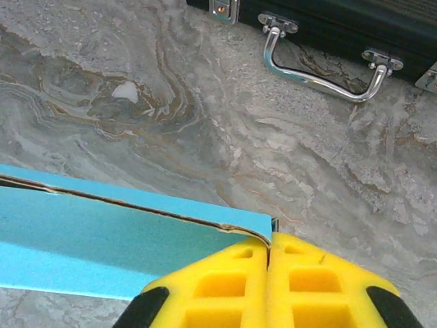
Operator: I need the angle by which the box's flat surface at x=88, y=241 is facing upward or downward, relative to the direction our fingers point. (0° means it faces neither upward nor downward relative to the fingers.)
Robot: 0 deg.
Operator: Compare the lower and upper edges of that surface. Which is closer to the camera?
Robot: The upper edge.
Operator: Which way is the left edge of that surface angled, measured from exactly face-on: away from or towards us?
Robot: Away from us.
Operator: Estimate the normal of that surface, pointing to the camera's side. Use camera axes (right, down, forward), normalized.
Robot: x=-0.13, y=0.52, z=-0.85
